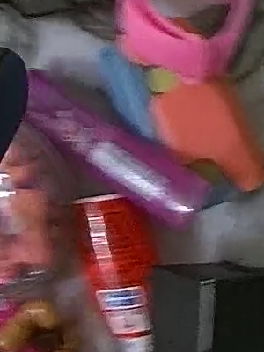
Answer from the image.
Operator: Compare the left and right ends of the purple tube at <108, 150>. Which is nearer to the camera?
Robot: right
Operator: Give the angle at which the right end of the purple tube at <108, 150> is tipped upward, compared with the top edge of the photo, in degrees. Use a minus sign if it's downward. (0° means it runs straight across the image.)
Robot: -34
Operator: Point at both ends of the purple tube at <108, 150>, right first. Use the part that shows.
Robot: <202, 210> and <18, 85>
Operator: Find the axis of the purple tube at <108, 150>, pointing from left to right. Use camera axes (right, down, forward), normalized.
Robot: x=0.78, y=0.53, z=-0.33
